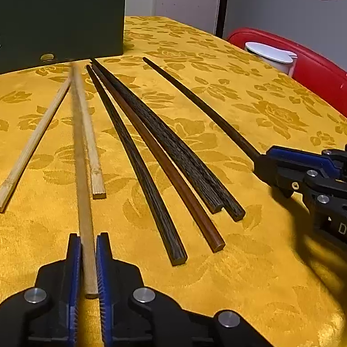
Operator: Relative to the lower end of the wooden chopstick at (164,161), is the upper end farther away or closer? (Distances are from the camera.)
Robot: farther away
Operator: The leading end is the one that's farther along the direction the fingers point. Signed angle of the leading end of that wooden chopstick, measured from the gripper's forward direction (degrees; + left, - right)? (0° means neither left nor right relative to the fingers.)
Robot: 14
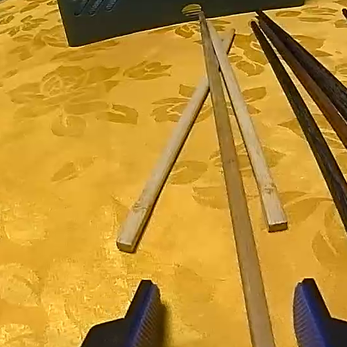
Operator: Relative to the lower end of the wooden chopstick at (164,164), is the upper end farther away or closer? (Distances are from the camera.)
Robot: farther away
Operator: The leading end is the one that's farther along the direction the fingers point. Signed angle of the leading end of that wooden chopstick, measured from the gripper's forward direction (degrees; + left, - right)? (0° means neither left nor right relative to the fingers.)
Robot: -16
